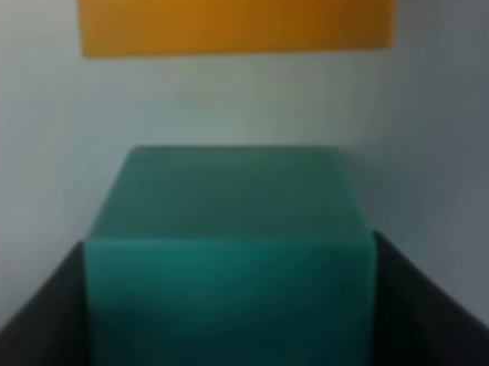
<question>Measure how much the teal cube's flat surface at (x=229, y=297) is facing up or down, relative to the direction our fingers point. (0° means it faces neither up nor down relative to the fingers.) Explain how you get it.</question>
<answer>Normal (right, down, forward): x=0.06, y=0.34, z=-0.94
Fingers: x=-0.07, y=-0.49, z=0.87
Result: up by 9 deg</answer>
